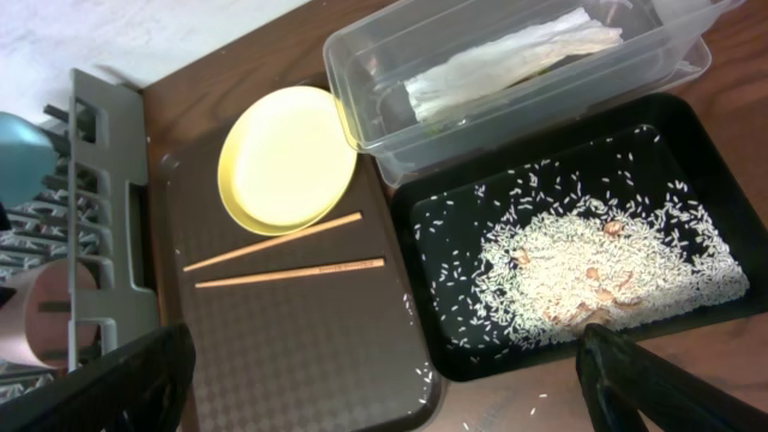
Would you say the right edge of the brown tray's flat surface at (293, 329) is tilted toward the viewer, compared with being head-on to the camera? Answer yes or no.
Yes
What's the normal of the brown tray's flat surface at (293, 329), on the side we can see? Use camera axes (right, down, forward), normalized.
(-0.31, -0.23, -0.92)
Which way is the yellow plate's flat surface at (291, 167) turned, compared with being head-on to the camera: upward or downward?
Up
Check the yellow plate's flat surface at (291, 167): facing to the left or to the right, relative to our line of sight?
Left
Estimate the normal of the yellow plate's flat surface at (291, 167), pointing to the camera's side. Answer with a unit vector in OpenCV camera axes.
(-0.30, -0.23, -0.93)
